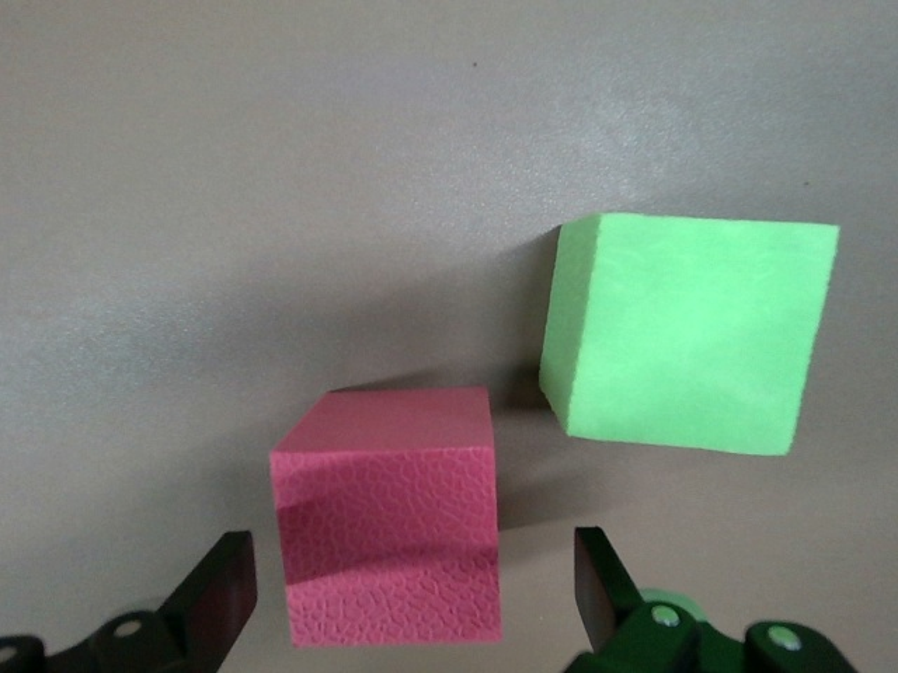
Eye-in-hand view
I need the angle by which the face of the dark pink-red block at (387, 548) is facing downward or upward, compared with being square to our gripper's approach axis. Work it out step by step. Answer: Normal (right, down, forward): (-0.04, 0.14, -0.99)
Fingers: (0.00, -0.11, 0.99)
Result: 2° down
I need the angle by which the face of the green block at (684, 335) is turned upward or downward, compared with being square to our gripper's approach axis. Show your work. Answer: Normal (right, down, forward): (-0.04, 0.16, -0.99)
Fingers: (0.00, -0.11, 0.99)
Result: 3° down
